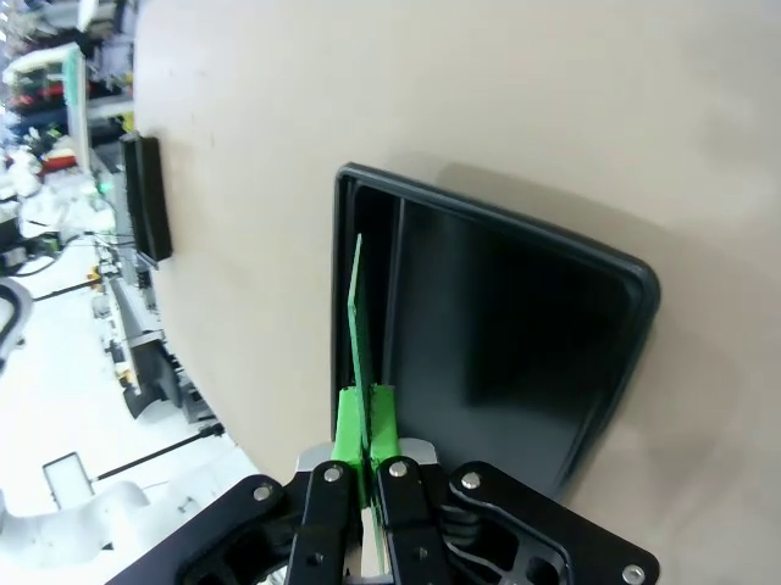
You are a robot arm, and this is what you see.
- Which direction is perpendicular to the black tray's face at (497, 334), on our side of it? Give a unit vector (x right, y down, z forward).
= (-0.74, 0.26, -0.62)
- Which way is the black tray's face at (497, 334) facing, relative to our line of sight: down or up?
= Down.
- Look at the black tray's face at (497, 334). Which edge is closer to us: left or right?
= Right.
